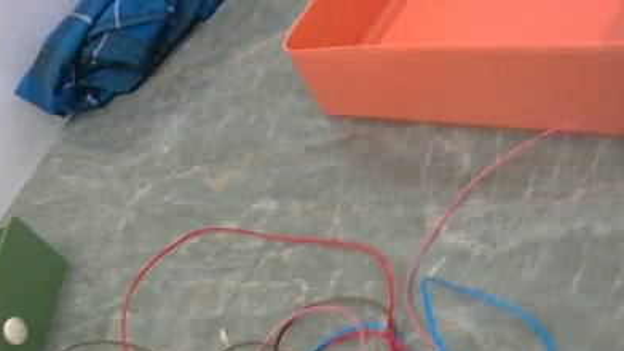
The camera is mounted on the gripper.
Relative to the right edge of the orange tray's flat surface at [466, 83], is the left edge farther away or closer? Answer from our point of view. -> farther away
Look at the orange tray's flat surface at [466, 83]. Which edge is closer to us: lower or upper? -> the upper edge
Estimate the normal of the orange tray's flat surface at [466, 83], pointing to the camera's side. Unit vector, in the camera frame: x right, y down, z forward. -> [-0.49, 0.77, -0.40]
